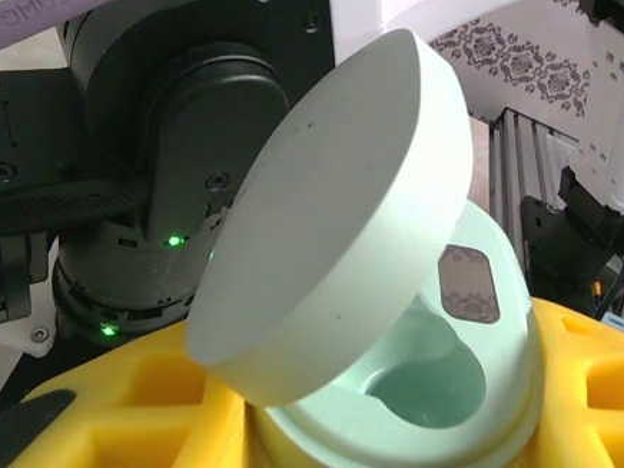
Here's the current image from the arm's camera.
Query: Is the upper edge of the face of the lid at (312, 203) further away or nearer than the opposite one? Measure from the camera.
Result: further away
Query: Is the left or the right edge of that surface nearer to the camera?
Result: right
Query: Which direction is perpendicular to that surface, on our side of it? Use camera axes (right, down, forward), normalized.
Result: (-0.72, -0.54, -0.43)
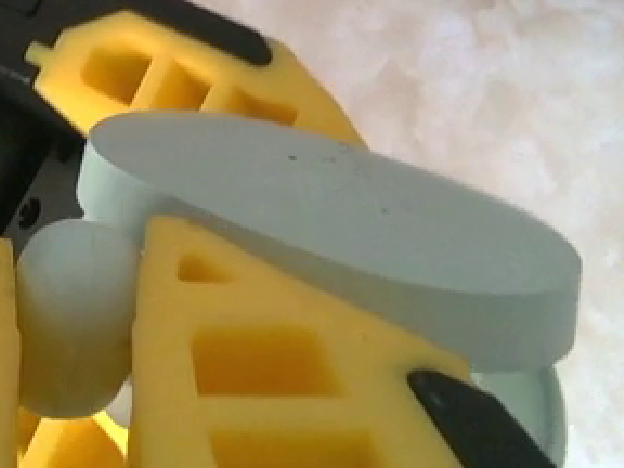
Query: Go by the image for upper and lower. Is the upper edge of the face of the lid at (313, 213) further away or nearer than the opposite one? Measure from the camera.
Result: further away
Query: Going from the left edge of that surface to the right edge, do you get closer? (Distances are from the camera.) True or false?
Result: false
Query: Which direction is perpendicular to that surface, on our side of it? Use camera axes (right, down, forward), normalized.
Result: (0.24, -0.89, -0.38)
